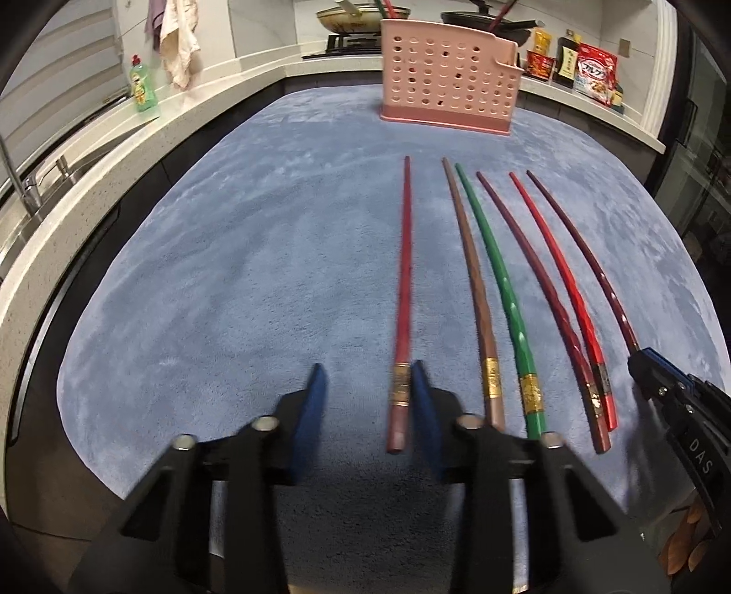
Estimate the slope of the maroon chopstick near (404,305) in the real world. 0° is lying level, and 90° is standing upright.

0 degrees

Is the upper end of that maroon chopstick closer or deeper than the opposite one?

deeper

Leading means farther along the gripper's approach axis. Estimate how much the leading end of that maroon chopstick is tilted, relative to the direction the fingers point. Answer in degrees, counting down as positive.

-39

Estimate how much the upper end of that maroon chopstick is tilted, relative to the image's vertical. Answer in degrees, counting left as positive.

-2

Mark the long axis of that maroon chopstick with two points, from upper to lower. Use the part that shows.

(406,156) and (395,453)

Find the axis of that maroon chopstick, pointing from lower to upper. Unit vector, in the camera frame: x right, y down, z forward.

(0.11, -0.81, 0.57)

